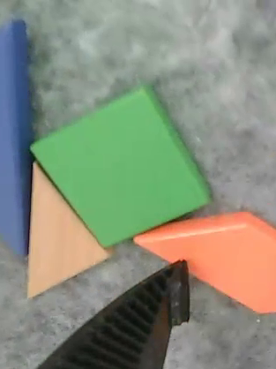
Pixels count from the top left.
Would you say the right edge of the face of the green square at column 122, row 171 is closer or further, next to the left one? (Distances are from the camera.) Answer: Closer
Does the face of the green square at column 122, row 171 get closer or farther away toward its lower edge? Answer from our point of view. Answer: Farther away
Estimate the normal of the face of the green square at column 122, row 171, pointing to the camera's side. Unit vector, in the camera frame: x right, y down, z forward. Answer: x=-0.12, y=0.39, z=-0.91
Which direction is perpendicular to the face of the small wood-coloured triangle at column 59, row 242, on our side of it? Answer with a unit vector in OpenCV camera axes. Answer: x=-0.20, y=0.39, z=-0.90
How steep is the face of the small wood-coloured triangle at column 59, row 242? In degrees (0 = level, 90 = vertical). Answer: 1 degree
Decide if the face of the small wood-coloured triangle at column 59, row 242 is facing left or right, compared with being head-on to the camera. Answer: Left
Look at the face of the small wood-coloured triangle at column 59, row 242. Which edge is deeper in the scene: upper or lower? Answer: The lower edge
